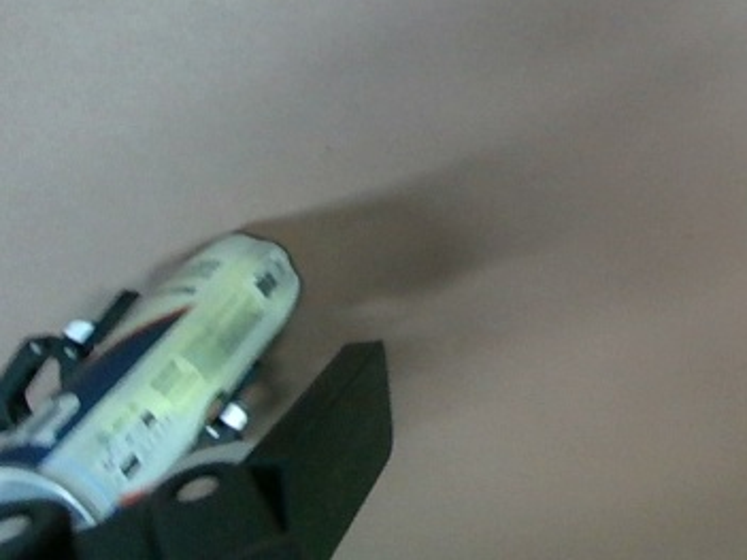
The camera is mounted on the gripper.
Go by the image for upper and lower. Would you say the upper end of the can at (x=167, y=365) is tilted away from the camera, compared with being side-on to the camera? yes
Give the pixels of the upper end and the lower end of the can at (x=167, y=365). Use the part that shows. (x=274, y=242) and (x=31, y=519)
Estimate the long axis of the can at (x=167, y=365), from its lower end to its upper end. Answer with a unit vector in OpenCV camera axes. x=0.28, y=-0.51, z=0.81
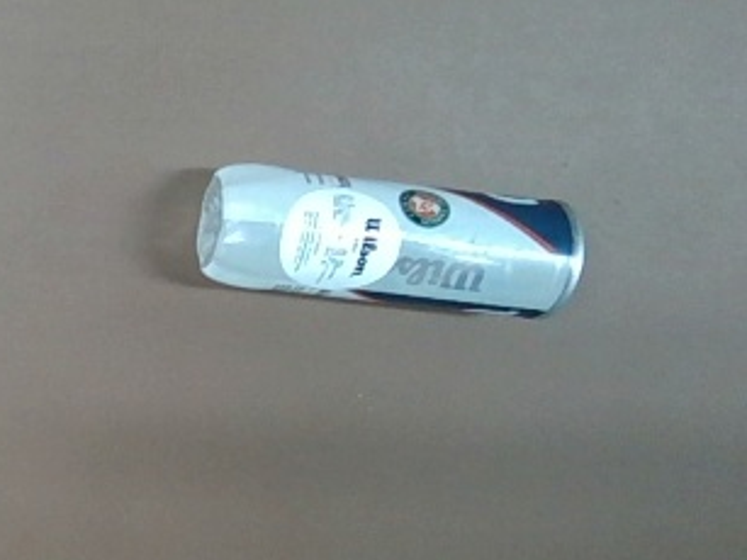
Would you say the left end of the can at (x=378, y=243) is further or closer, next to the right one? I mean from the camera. closer
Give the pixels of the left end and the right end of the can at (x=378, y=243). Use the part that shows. (x=198, y=218) and (x=583, y=271)
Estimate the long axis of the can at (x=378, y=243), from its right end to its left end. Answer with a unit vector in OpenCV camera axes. x=-0.92, y=-0.14, z=-0.37
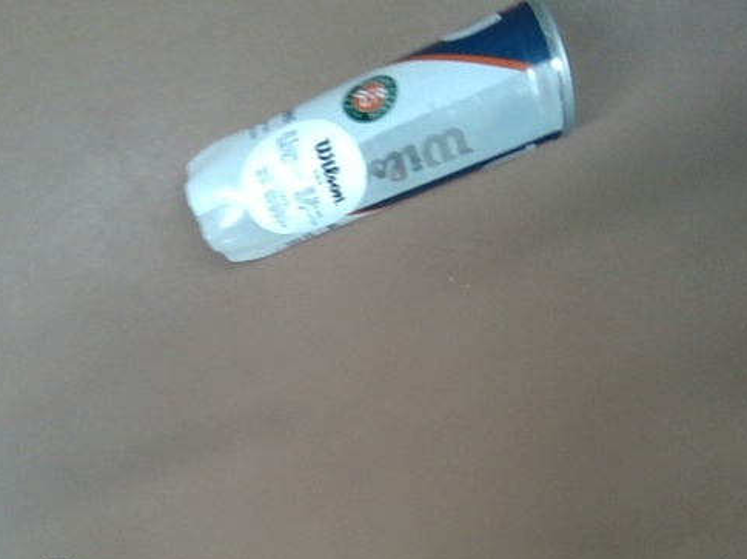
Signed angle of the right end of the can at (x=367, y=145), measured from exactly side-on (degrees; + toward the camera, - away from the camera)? 3
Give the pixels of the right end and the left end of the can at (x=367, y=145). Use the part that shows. (x=567, y=59) and (x=195, y=219)
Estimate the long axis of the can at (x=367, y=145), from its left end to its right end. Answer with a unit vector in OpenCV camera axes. x=0.94, y=-0.33, z=-0.11
